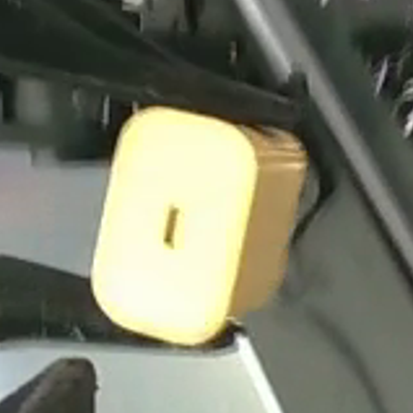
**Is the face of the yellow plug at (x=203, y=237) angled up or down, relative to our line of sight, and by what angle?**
3 deg down

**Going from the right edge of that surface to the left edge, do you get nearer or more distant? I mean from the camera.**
more distant

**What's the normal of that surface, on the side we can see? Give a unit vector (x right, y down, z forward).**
(-0.30, 0.02, -0.95)

